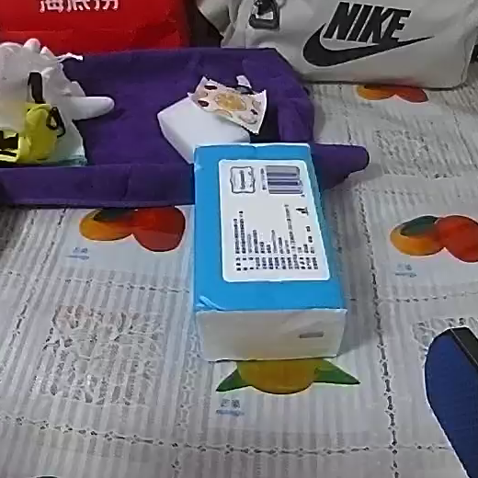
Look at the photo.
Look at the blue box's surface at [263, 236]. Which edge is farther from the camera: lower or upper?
upper
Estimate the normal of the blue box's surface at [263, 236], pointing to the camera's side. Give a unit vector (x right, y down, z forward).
(0.03, -0.69, -0.73)
